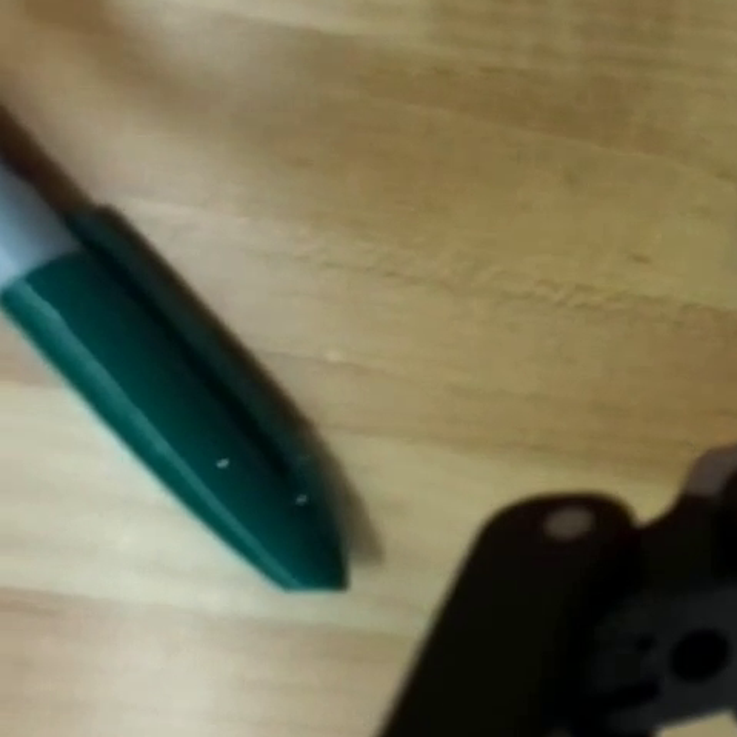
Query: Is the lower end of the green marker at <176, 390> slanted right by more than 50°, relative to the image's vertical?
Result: No
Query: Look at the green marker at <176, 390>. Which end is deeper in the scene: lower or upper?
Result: Upper
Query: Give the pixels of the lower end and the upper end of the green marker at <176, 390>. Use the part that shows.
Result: <333, 594> and <1, 163>
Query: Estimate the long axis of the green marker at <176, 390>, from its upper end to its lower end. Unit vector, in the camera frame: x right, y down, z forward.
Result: (0.55, 0.83, -0.09)
